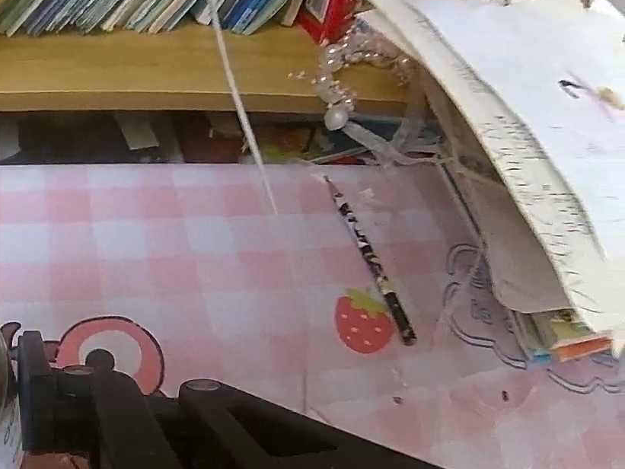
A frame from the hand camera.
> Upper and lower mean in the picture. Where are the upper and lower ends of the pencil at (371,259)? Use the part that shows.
(325,177) and (411,344)
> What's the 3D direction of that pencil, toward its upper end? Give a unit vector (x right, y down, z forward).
[-0.39, -0.74, 0.55]
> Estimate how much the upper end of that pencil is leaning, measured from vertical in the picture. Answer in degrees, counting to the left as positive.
27
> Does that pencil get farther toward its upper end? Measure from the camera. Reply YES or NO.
YES
